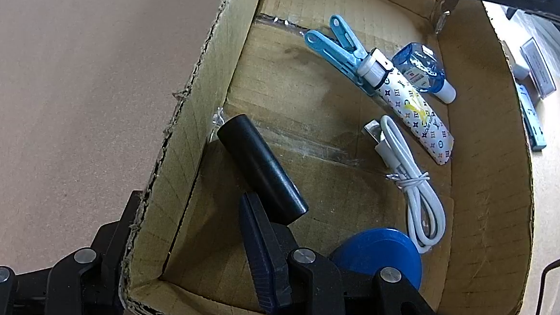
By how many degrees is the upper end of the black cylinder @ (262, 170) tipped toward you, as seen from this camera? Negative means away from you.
-7
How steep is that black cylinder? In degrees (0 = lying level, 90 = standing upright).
1°
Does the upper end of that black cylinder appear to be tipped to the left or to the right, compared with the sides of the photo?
left
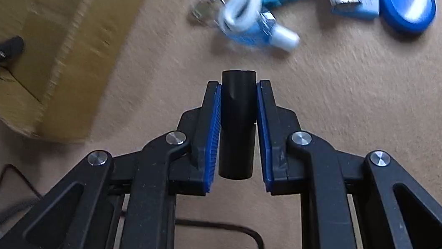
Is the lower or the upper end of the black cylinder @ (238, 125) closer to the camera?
upper
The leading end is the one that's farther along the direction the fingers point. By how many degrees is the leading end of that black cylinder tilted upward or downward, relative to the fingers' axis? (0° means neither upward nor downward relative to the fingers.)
up by 60°
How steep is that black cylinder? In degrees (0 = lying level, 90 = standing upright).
9°
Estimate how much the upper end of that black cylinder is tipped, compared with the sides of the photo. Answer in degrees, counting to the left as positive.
-2
